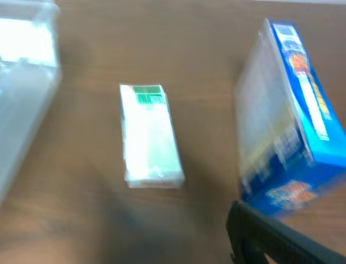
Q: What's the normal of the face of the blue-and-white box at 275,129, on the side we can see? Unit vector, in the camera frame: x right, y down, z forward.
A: (-0.98, -0.19, -0.06)
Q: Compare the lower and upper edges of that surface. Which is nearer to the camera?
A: The lower edge
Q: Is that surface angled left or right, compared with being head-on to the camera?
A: Left
